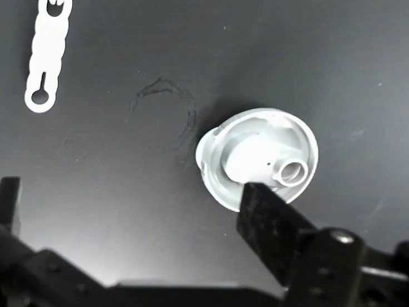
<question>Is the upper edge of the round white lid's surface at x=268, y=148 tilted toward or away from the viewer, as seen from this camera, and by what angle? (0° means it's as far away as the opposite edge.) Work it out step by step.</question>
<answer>Normal (right, down, forward): [0.30, 0.25, -0.92]
Result: 15 degrees toward the viewer</answer>
